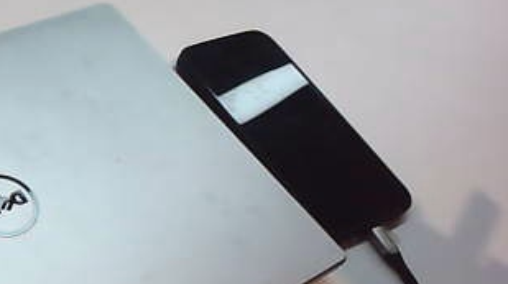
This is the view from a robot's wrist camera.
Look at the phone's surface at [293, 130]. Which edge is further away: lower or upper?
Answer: the upper edge
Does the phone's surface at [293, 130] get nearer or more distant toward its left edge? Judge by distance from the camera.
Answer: nearer
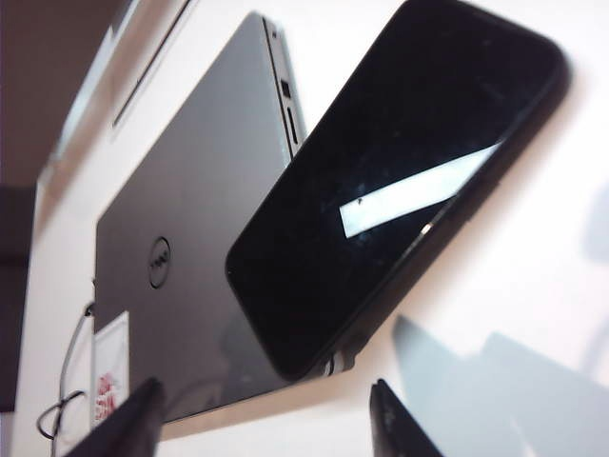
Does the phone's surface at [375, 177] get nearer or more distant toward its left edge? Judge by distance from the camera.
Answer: more distant
